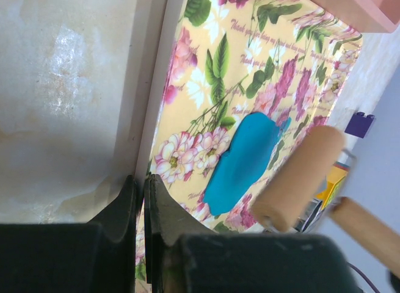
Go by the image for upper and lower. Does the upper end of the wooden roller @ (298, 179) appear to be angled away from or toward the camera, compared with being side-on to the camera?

Away from the camera.

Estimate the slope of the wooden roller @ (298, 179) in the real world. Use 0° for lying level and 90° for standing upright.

3 degrees.

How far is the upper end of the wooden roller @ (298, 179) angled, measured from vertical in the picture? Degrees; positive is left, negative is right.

-36

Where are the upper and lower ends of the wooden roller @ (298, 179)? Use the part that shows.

(335, 128) and (264, 226)

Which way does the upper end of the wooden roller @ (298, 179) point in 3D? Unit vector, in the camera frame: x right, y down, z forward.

(0.61, -0.62, 0.50)

